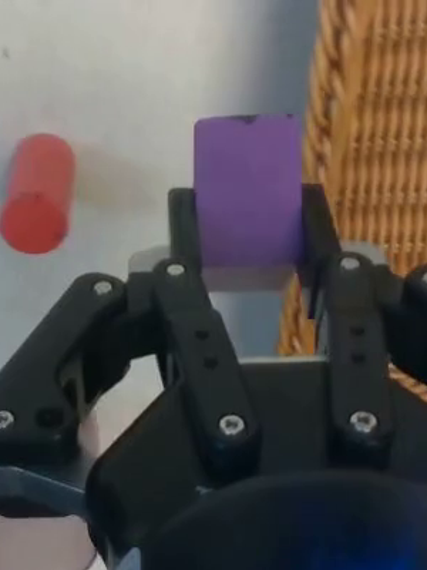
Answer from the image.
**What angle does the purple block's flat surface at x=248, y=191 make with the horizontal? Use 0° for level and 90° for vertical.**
38°

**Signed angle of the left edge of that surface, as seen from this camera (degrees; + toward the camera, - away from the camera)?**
3

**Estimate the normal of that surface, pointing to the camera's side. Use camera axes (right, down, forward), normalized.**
x=0.01, y=-0.07, z=-1.00

